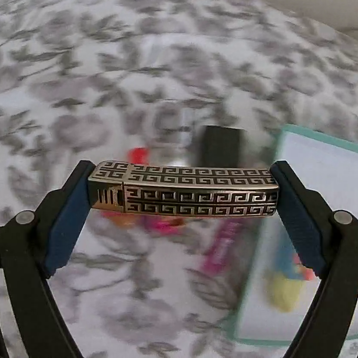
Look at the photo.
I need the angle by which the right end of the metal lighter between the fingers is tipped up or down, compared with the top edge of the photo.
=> down by 3°
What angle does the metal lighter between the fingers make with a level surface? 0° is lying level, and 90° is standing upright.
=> 5°
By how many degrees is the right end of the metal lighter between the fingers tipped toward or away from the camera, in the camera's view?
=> 0°
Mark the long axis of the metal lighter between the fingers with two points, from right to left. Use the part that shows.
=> (278, 193) and (87, 184)
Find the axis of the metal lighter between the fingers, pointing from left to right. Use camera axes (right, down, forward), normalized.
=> x=1.00, y=0.05, z=-0.01
